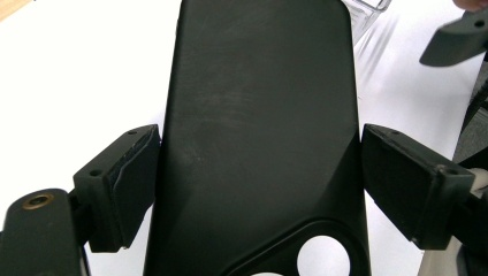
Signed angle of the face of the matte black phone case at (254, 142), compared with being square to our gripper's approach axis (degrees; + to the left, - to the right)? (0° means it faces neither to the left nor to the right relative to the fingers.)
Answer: -5
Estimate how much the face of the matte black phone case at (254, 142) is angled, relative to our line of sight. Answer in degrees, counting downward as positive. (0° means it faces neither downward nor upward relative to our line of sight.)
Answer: -13
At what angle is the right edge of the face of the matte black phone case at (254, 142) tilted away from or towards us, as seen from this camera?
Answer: Away by 7°.
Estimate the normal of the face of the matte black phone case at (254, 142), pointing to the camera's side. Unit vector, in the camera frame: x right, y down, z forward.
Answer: [0.08, -0.24, -0.97]
